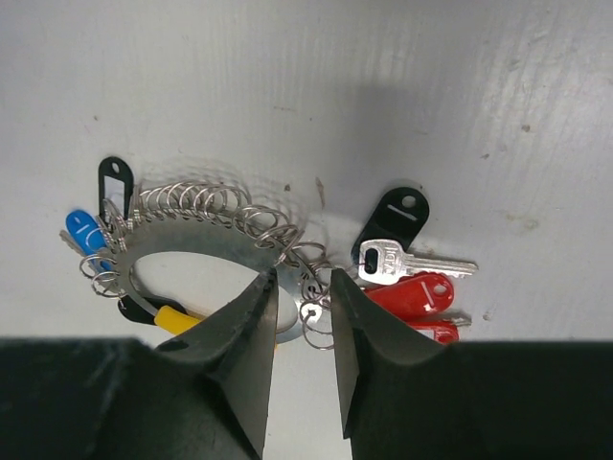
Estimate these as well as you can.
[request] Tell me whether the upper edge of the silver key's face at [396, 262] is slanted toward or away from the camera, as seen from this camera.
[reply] Toward.
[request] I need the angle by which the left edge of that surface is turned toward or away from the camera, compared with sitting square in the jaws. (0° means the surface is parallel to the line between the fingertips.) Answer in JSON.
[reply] {"direction": "away", "degrees": 14}
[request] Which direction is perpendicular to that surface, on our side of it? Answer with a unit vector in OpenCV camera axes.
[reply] x=-0.24, y=0.35, z=-0.90
